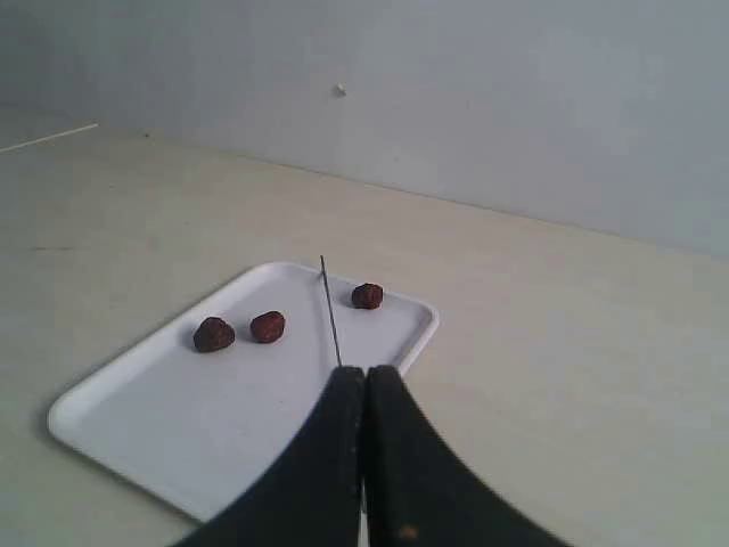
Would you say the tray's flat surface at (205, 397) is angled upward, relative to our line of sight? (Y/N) Y
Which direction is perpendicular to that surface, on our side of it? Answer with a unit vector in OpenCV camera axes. (0.02, -0.86, -0.52)
